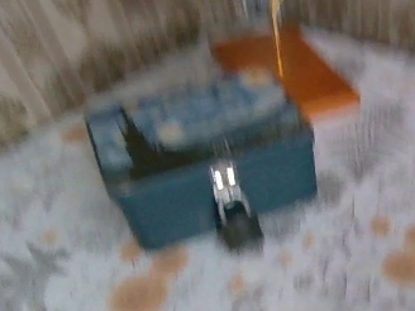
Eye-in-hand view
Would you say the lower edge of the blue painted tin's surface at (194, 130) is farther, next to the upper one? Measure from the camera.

No

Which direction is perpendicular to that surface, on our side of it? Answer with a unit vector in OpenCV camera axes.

[-0.20, -0.80, -0.57]

